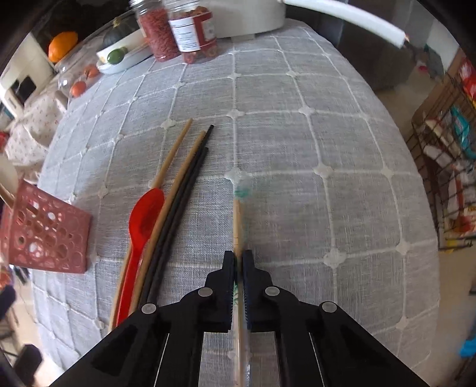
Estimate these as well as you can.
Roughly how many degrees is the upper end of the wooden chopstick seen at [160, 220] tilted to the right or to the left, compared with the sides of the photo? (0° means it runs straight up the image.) to the right by 22°
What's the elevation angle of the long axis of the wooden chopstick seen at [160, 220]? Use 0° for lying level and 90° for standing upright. 3°
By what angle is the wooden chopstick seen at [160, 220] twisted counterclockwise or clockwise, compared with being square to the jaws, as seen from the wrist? clockwise by 21°
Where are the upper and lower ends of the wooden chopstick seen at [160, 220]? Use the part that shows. [204, 131] and [131, 315]
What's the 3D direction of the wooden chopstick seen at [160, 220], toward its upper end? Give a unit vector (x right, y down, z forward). x=0.32, y=-0.88, z=0.35
